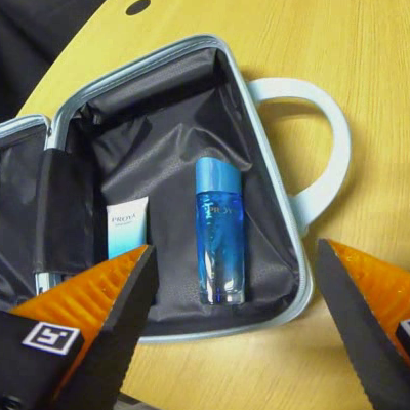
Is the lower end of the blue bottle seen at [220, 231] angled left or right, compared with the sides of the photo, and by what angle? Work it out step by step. Ends: lower [223, 305]; upper [217, 157]
Result: Right by 3°
